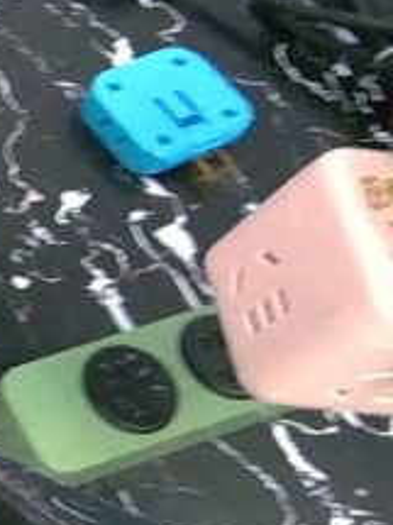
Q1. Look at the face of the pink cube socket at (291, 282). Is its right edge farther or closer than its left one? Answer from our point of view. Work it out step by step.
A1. Normal (right, down, forward): x=-0.81, y=-0.11, z=-0.58
Result: closer

